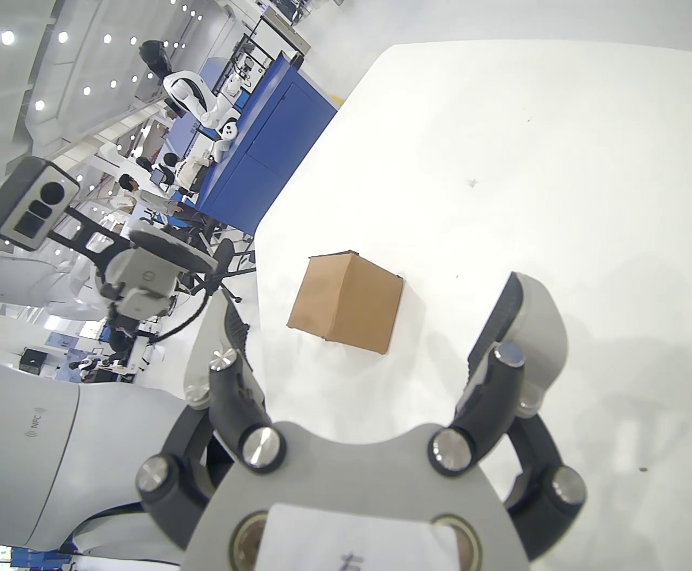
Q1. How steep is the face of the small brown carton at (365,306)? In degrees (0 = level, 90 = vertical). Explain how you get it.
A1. Normal (right, down, forward): [0.54, 0.04, -0.84]
Up: [-0.70, -0.34, -0.62]
Result: 83 degrees

